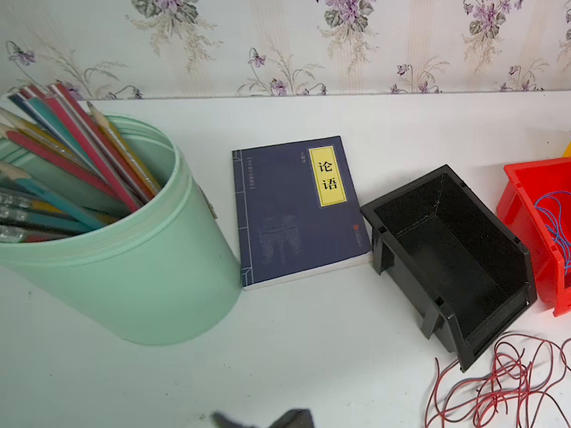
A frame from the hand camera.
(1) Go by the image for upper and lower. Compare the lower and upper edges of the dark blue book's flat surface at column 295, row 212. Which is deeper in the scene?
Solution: upper
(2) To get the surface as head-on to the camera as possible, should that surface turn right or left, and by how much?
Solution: turn it right by 13°
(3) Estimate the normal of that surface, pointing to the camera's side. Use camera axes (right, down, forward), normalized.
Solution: x=-0.20, y=-0.60, z=-0.78
